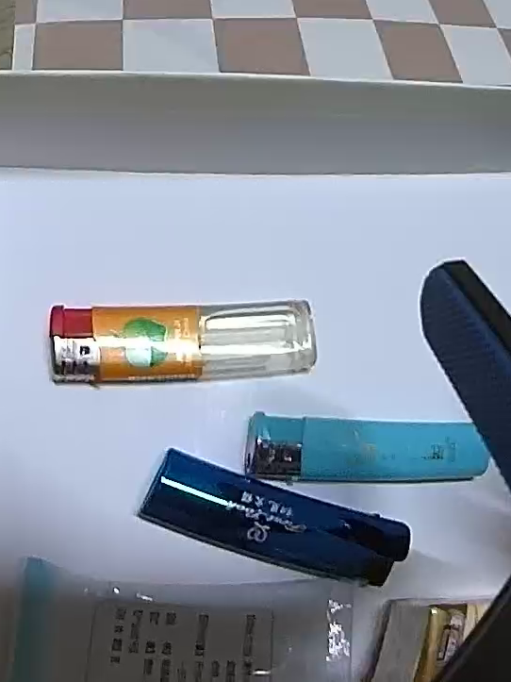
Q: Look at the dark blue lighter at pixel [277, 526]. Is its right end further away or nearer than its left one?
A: Further away
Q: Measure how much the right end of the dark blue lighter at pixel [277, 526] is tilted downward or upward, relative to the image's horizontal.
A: 17 degrees down
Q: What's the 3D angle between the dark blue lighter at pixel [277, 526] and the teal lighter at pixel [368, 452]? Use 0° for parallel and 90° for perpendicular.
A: 17 degrees
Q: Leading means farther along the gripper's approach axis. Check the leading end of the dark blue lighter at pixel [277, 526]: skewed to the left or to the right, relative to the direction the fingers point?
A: Left
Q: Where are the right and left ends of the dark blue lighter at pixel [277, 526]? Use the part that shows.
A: [406, 558] and [153, 481]
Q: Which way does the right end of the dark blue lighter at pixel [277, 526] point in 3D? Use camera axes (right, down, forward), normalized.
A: [0.92, 0.38, 0.12]
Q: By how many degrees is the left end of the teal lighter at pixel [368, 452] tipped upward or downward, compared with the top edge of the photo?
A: 1 degree down
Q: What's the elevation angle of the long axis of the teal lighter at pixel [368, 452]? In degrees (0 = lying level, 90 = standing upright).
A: 1 degree
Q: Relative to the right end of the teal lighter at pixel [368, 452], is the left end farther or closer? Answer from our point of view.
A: Closer
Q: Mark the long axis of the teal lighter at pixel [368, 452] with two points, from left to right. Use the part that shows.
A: [245, 449] and [490, 445]
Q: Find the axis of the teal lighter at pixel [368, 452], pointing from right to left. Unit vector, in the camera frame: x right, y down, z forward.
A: [-0.97, -0.11, -0.21]
